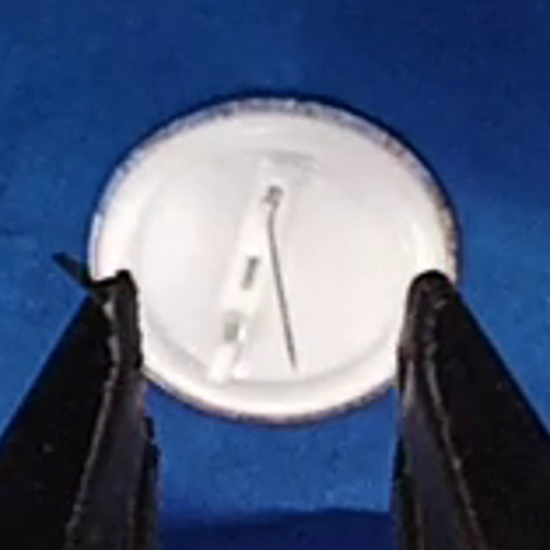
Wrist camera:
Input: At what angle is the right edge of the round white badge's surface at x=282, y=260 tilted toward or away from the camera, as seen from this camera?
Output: 3 deg toward
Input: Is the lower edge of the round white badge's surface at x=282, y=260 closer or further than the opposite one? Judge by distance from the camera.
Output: further
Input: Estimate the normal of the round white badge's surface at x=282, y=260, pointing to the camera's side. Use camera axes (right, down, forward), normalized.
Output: [-0.05, 0.43, -0.90]
